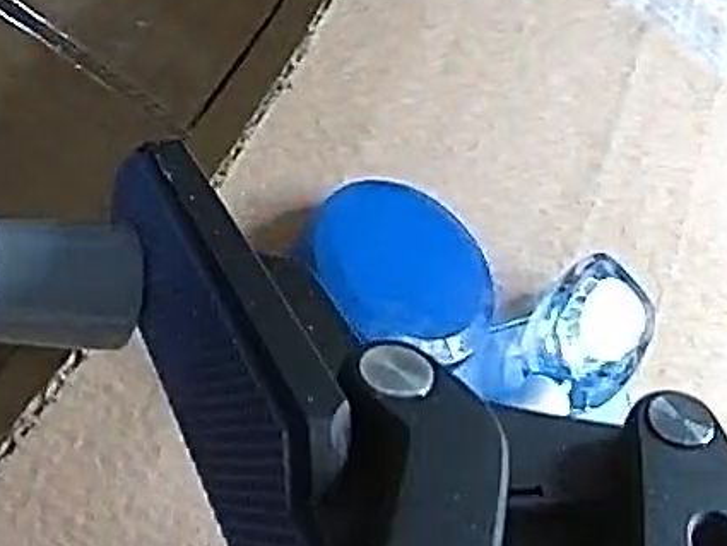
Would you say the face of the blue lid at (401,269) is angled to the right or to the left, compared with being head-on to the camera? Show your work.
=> Normal (right, down, forward): [0.50, -0.49, -0.71]
Result: to the right
